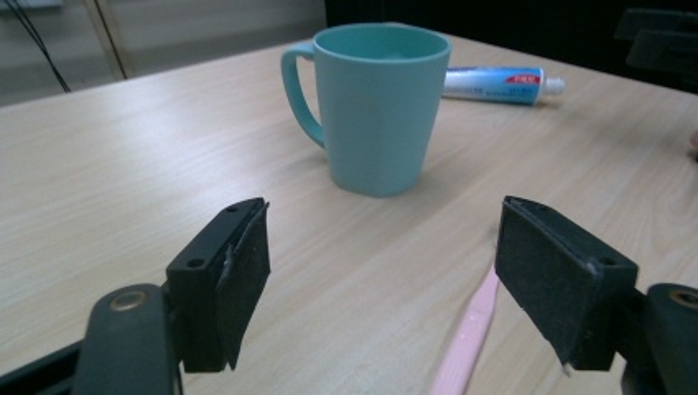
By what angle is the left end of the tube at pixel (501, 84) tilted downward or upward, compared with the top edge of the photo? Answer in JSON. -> {"direction": "up", "degrees": 2}
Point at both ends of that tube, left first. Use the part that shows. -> (445, 82) and (564, 87)
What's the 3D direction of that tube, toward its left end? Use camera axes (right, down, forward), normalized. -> x=-0.97, y=-0.11, z=0.21
